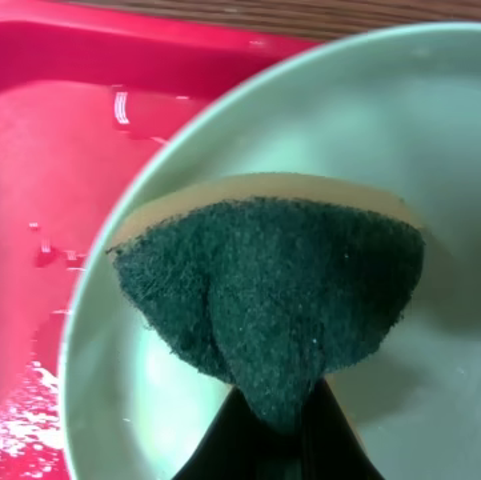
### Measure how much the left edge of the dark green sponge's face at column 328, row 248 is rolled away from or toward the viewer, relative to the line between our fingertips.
5° toward the viewer

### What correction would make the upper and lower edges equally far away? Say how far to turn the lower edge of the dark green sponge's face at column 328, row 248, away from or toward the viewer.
turn it 4° toward the viewer

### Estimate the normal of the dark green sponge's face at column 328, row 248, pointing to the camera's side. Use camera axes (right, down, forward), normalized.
x=-0.01, y=0.05, z=-1.00

